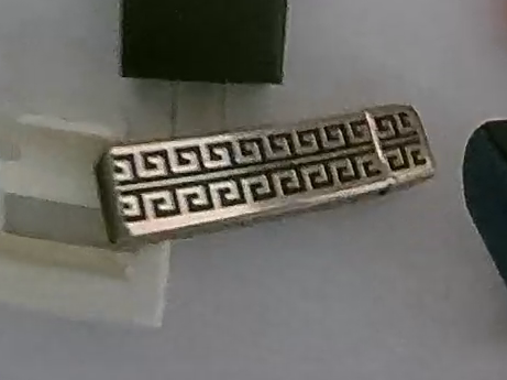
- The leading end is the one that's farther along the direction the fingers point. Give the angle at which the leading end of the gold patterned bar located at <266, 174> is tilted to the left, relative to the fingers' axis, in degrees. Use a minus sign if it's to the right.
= -68
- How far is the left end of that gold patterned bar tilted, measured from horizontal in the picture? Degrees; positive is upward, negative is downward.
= -11
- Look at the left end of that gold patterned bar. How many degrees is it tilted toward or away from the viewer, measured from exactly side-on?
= toward by 26°
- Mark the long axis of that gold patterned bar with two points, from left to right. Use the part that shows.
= <101, 200> and <428, 138>
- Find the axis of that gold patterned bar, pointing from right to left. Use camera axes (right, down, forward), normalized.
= x=-0.90, y=0.18, z=-0.39
